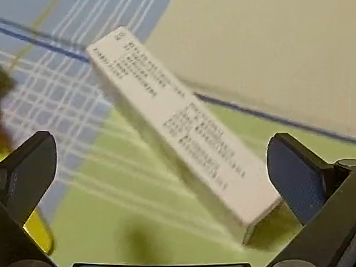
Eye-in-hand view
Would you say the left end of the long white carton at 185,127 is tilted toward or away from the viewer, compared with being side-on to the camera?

away

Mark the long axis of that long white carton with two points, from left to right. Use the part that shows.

97,37 and 275,214

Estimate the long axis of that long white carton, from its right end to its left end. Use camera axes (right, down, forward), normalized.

x=-0.65, y=-0.67, z=0.35

